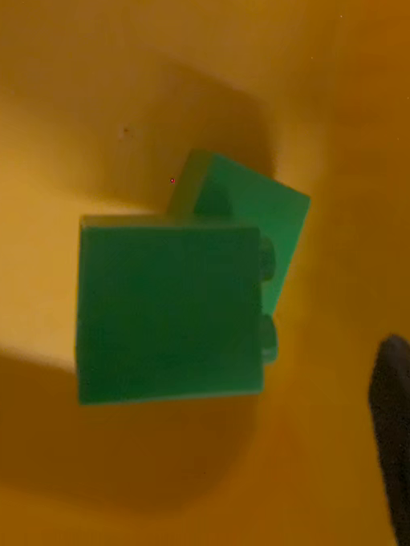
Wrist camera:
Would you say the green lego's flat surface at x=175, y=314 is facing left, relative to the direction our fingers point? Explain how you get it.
Normal (right, down, forward): (0.17, 0.18, -0.97)
Fingers: (-0.05, -0.74, 0.68)
Result: no
